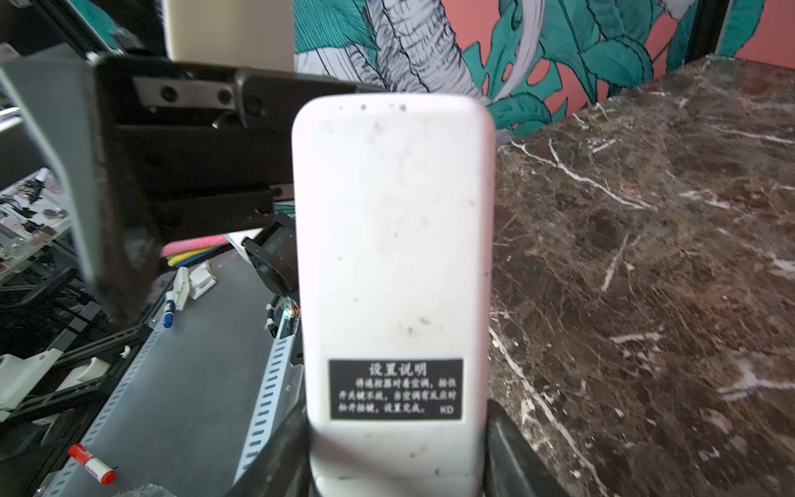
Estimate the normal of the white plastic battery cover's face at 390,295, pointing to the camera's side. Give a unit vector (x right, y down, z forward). [-0.01, 0.11, -0.99]
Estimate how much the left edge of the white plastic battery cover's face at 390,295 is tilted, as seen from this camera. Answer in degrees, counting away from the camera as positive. 2
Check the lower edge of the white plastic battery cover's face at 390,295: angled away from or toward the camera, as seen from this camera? Away from the camera
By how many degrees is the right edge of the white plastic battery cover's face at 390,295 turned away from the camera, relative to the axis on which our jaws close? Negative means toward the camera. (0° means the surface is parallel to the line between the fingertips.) -2
